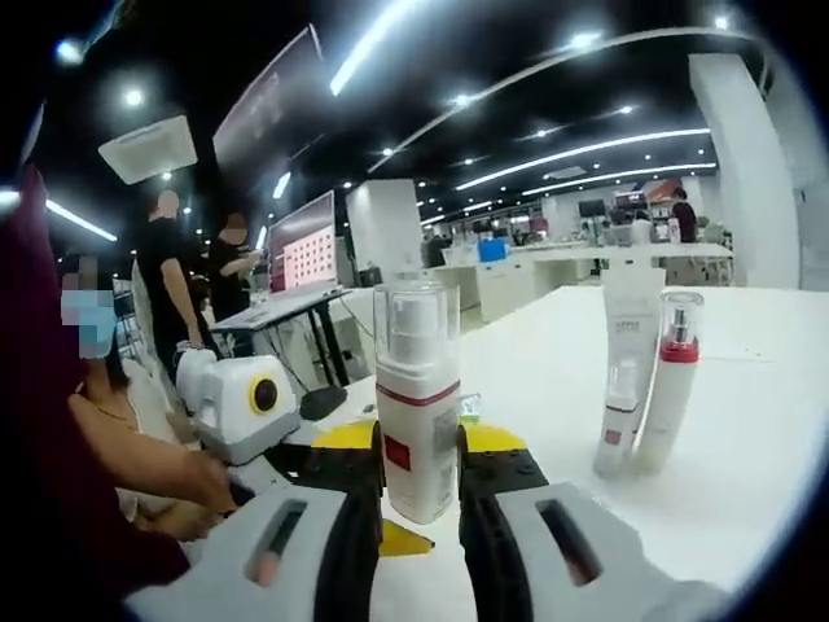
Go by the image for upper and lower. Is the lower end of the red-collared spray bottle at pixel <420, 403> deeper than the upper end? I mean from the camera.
yes
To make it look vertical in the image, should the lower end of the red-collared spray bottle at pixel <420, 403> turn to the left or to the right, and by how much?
turn it to the left by 1 degree
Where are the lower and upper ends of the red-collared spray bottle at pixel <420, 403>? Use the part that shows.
<422, 522> and <419, 281>
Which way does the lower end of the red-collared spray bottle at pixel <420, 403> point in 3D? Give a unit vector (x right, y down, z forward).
x=0.01, y=0.99, z=0.12
